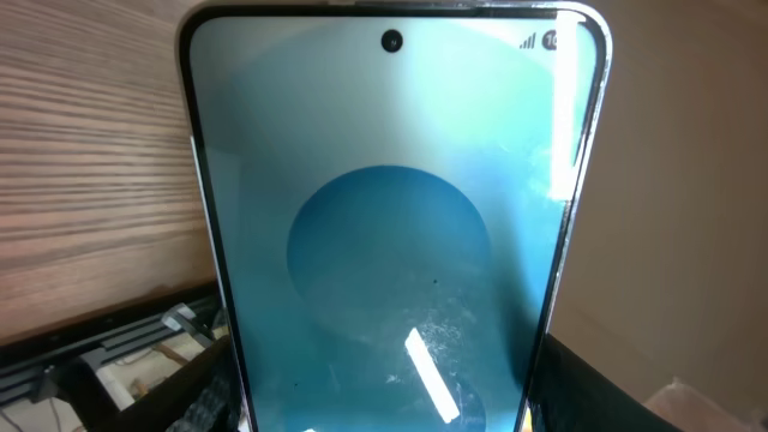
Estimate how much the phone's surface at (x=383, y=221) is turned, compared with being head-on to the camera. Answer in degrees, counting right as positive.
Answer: 1
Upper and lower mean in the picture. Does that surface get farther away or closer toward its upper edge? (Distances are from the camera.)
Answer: Closer.
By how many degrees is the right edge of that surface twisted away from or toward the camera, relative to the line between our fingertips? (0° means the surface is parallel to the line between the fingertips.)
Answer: Away by 1 degree.
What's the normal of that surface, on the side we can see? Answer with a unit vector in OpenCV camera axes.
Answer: (0.01, 0.36, -0.93)
